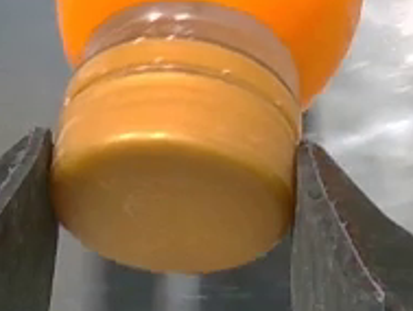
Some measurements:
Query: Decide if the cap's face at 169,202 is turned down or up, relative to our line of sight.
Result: down
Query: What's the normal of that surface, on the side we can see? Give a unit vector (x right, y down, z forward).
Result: (-0.06, 0.72, -0.69)
